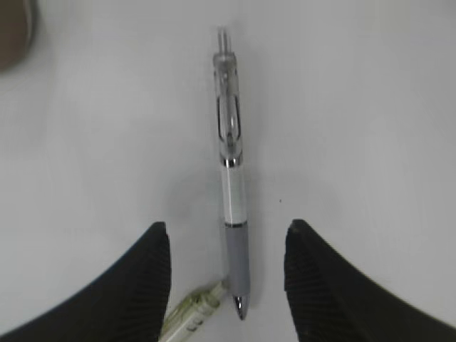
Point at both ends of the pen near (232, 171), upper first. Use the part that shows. (223, 28) and (242, 319)
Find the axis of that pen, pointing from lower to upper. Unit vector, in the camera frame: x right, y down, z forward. [-0.06, -0.98, -0.21]
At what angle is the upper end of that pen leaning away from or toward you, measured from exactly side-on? toward me by 14 degrees
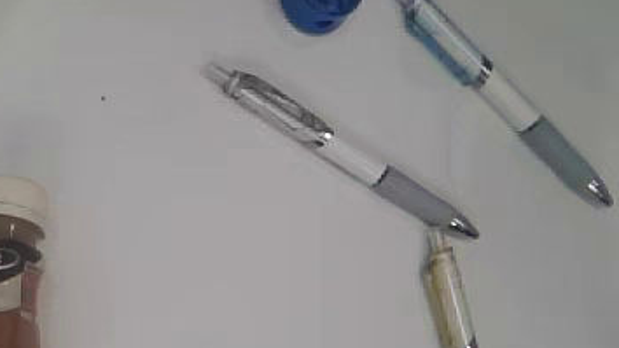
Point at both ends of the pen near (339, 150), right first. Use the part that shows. (475, 238) and (209, 65)
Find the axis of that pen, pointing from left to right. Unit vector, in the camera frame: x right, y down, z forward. [0.81, 0.55, 0.19]
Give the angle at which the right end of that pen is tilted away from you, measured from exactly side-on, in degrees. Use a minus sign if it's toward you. 12
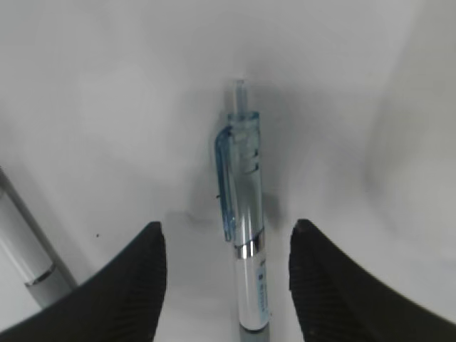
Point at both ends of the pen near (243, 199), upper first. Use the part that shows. (235, 81) and (253, 331)
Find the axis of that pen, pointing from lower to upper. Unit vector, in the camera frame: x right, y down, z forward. [-0.08, -0.95, -0.31]
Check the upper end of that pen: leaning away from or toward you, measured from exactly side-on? toward me
